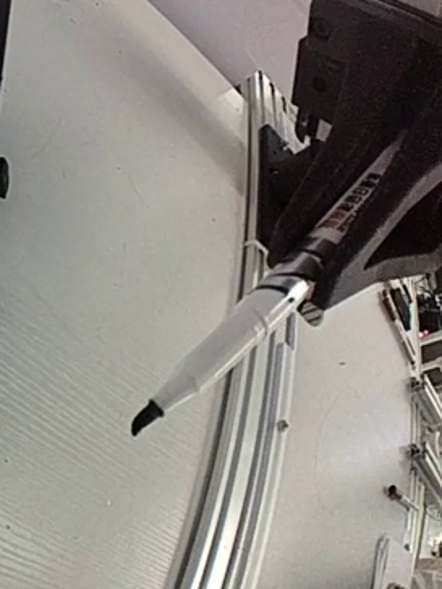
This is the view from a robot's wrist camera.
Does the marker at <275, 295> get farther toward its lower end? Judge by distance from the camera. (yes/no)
no
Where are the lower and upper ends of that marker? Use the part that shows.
<133, 434> and <400, 137>
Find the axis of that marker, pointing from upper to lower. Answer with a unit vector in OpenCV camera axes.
[-0.66, 0.62, -0.42]
